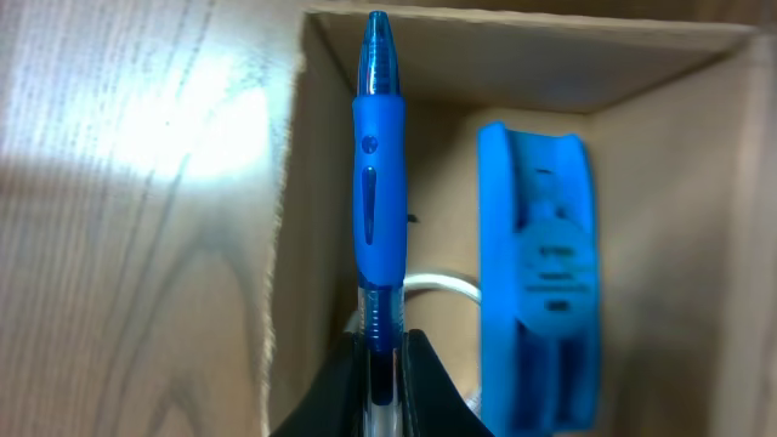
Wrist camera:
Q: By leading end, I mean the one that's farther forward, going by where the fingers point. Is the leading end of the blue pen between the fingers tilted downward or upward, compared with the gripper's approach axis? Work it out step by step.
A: Ends: upper (x=379, y=11); lower (x=383, y=405)
Axis, lower to upper (right, down, forward): x=-0.01, y=-0.99, z=-0.12
Fingers: x=0.00, y=-0.42, z=0.91
Result: upward
